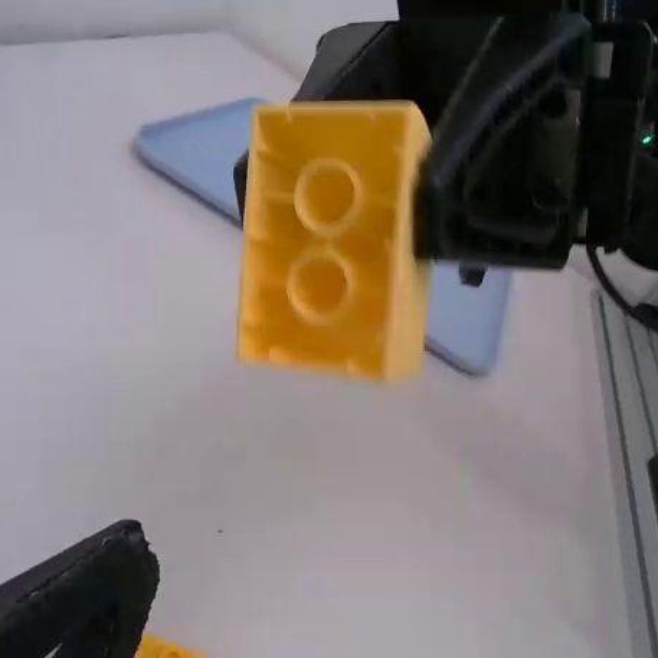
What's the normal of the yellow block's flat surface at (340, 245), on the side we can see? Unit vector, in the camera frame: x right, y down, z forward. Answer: (-0.45, 0.03, -0.89)
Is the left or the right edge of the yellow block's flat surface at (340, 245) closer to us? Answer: the right edge
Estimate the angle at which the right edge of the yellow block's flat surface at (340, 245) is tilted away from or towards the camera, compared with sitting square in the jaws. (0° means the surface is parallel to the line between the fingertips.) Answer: towards the camera by 17 degrees
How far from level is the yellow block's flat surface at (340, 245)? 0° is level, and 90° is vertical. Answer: 73 degrees
